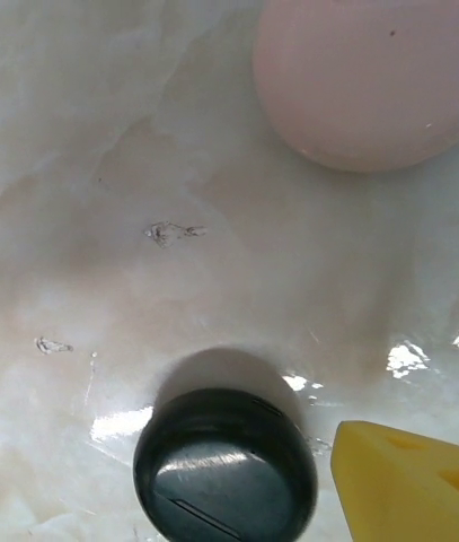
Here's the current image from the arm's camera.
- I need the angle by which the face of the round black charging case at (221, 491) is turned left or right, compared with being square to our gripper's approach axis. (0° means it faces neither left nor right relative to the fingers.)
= 16 degrees left
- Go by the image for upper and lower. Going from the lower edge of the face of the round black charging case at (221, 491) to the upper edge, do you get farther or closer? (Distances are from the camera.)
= closer
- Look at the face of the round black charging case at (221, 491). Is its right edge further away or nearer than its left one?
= nearer
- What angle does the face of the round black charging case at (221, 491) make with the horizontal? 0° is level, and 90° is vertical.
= 1 degree
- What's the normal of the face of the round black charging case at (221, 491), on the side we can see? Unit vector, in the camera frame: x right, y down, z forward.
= [-0.07, 0.21, -0.98]
